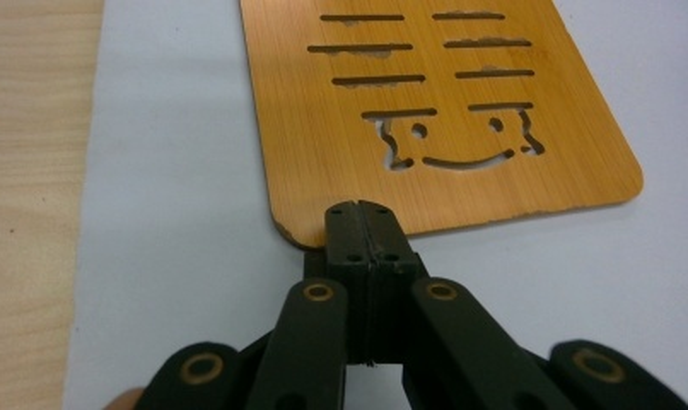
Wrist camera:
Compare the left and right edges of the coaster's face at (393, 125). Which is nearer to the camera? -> The left edge
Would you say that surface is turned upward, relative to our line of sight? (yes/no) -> Yes
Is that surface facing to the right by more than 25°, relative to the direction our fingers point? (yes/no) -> No
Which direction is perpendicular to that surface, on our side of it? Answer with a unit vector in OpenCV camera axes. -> (0.23, -0.37, -0.90)
